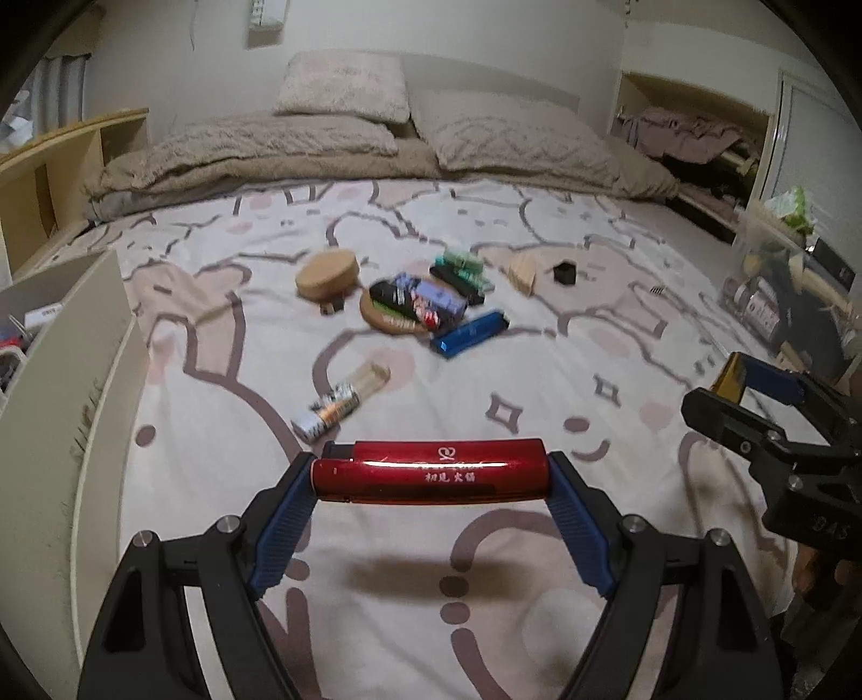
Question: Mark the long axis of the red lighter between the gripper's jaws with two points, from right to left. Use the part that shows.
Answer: (551,468) and (310,472)

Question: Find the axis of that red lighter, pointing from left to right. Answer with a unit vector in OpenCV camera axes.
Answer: x=1.00, y=-0.02, z=0.00

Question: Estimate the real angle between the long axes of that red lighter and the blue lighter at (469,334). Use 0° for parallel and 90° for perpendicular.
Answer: 40°.

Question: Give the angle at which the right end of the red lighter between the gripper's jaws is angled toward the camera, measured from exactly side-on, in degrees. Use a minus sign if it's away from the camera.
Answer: 0

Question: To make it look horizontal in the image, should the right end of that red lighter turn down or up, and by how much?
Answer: Turn it down by 1°.

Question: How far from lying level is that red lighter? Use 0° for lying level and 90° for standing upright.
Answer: 6°.

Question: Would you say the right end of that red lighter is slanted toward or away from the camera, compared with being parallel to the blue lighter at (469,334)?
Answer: Toward.

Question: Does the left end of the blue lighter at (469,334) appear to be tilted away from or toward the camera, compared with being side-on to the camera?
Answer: Toward.

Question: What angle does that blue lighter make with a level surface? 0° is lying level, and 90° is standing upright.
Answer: 0°.

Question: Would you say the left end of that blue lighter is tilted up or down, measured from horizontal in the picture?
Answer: Down.

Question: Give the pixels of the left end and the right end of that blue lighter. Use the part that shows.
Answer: (433,353) and (506,316)

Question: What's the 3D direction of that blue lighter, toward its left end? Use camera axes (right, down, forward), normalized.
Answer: x=-0.75, y=0.37, z=-0.54

